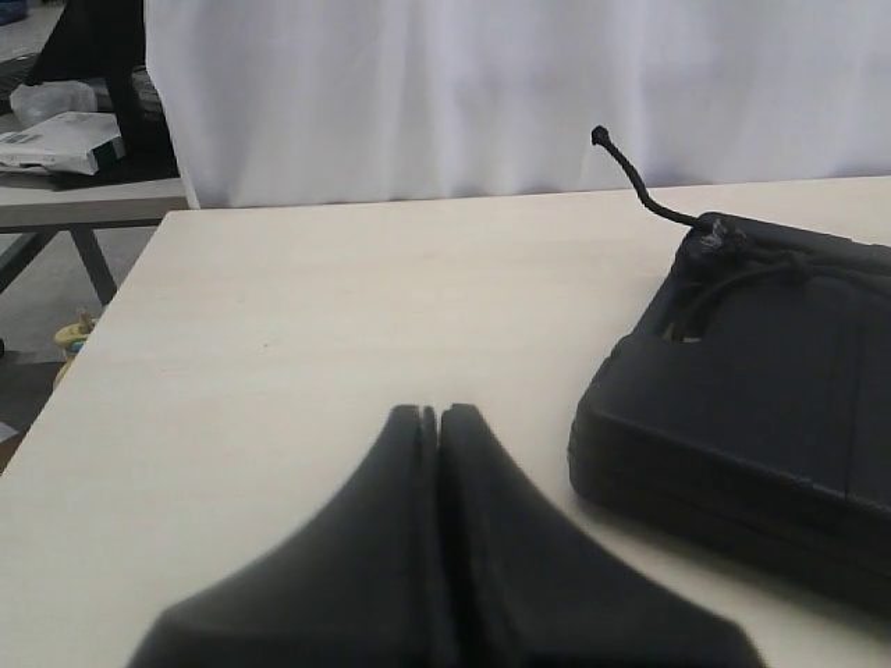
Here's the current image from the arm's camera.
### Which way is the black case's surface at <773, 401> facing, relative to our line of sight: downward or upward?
upward

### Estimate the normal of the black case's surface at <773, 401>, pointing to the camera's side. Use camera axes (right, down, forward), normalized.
x=-0.04, y=-0.81, z=-0.58

